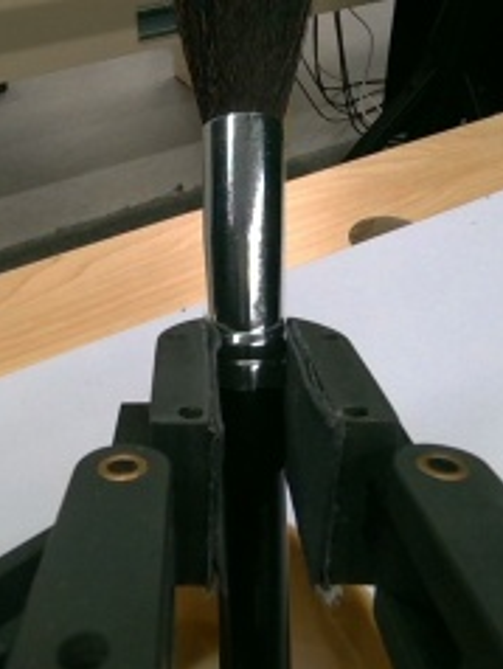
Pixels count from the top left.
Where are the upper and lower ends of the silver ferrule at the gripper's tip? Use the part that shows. (241, 113) and (251, 389)
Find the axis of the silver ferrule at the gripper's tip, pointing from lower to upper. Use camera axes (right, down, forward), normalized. [-0.04, -1.00, -0.01]
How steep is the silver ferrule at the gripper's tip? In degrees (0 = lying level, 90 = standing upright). 45 deg
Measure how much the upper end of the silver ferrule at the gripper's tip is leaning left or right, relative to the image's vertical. 2 deg left
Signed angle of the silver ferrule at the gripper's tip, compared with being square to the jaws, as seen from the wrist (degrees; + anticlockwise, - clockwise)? 2
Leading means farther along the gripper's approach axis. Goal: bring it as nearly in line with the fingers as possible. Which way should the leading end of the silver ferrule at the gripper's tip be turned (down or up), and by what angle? turn it 73 deg down
